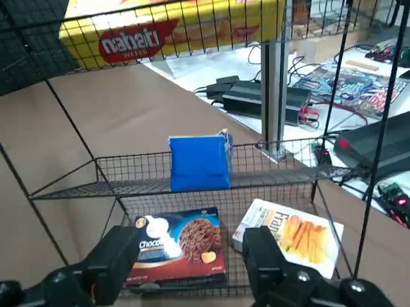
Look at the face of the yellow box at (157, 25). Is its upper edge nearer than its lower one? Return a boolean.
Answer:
true
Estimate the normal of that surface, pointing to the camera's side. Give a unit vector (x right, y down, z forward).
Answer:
x=0.01, y=0.82, z=-0.58
